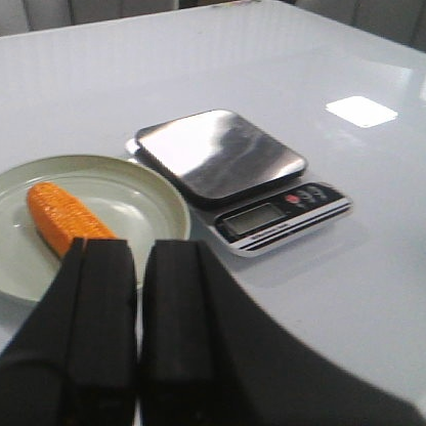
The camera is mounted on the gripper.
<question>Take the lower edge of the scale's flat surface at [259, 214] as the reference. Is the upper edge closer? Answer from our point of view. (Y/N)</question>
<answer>N</answer>
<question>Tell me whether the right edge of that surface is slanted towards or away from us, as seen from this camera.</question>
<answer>away</answer>
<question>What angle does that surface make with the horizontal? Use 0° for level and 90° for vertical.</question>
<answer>7 deg</answer>
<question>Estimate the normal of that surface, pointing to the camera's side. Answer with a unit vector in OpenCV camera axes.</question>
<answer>x=0.18, y=-0.70, z=-0.69</answer>
